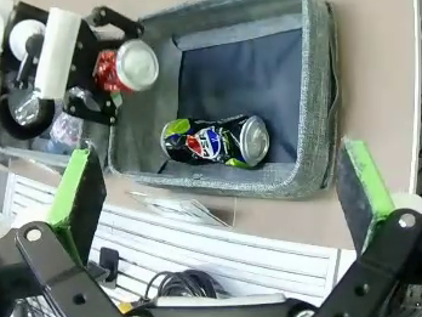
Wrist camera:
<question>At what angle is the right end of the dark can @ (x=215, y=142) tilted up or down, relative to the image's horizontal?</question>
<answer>3 degrees up</answer>
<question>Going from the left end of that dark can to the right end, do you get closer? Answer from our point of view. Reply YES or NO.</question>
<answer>YES</answer>
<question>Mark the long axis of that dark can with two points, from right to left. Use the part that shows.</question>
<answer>(x=268, y=138) and (x=161, y=144)</answer>
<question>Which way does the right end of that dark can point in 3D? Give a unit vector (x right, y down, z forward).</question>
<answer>(0.83, -0.02, -0.56)</answer>
